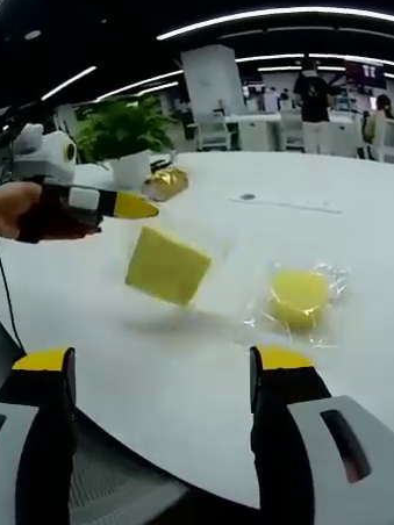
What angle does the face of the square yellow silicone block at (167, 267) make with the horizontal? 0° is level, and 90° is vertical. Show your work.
Normal (right, down, forward): (0.15, 0.40, -0.91)
Up: (-0.13, -0.80, -0.58)
Result: 79°
